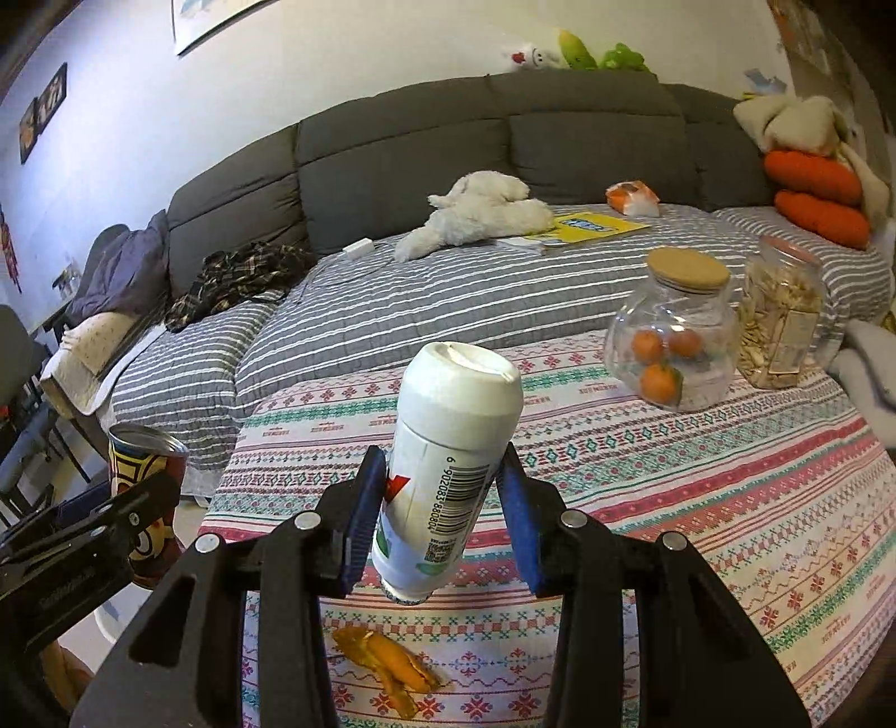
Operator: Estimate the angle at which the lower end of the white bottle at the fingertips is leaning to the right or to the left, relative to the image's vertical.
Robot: 16° left
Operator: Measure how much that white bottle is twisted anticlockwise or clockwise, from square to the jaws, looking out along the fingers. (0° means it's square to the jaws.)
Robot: 13° clockwise
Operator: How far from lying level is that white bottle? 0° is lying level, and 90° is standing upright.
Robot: 60°
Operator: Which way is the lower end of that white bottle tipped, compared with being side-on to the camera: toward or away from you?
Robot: away
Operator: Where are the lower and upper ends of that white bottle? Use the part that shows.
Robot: <399, 602> and <473, 345>
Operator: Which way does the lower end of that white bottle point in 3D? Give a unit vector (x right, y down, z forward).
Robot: (-0.23, 0.92, 0.32)
